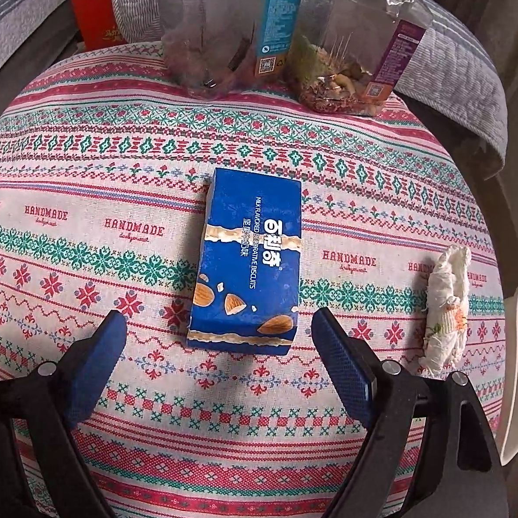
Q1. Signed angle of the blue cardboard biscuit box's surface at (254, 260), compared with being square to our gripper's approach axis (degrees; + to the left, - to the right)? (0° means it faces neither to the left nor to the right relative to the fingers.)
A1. -3

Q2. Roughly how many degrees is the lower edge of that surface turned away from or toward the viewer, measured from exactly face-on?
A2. toward by 17 deg

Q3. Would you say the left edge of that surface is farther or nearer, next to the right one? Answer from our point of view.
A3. nearer

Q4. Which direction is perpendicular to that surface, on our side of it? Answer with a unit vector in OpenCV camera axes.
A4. [0.20, -0.30, -0.93]

